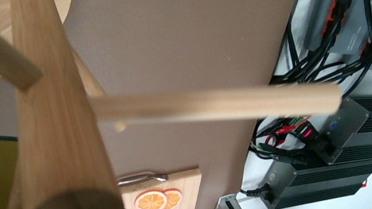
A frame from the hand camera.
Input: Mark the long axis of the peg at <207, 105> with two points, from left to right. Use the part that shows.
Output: <90, 113> and <342, 97>
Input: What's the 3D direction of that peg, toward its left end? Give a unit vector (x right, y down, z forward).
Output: (-1.00, 0.05, -0.07)
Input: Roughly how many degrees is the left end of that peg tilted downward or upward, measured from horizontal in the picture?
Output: Down by 4 deg.
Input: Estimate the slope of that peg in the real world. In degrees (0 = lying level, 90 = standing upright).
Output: 19 deg.
